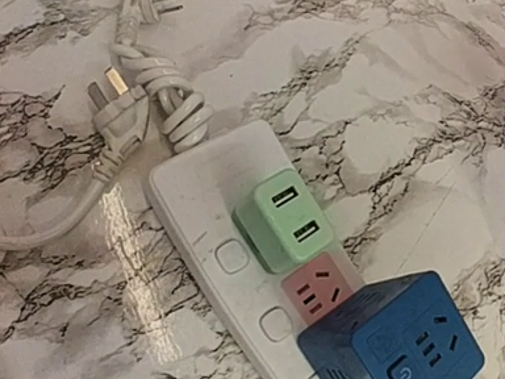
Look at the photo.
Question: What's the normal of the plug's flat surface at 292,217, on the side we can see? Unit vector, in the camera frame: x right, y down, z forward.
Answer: [0.25, -0.26, -0.93]

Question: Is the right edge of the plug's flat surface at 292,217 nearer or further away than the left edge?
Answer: further away

